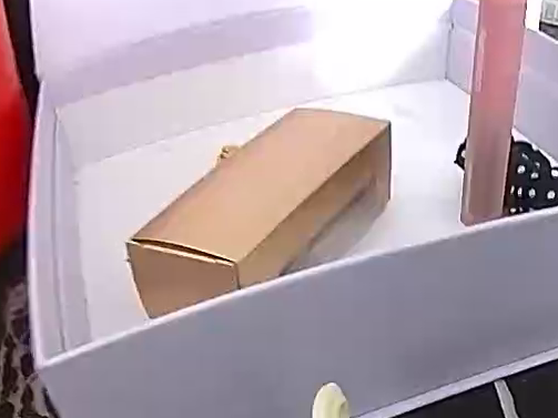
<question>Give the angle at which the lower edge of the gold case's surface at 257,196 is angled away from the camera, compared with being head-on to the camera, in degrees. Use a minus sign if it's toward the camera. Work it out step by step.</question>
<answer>Normal (right, down, forward): x=-0.09, y=-0.84, z=-0.54
Result: -58</answer>
